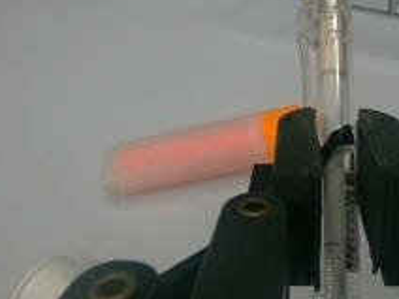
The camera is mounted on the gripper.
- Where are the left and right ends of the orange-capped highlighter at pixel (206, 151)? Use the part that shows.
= (100, 177) and (301, 127)
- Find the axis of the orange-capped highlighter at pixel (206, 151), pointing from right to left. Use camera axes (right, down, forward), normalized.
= [-0.93, 0.23, 0.28]
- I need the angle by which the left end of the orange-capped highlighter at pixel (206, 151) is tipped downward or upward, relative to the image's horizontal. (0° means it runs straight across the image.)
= 14° down
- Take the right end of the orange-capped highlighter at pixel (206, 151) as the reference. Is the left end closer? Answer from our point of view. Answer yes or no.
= no
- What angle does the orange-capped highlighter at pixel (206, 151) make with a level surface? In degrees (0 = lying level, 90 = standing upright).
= 1°
